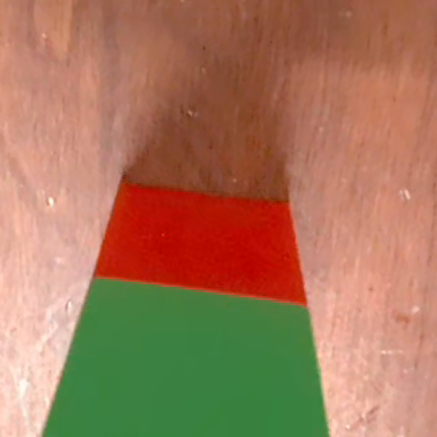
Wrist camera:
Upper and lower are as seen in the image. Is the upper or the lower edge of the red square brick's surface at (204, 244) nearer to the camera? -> The lower edge.
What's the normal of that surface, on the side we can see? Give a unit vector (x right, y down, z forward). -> [0.13, -0.92, -0.37]
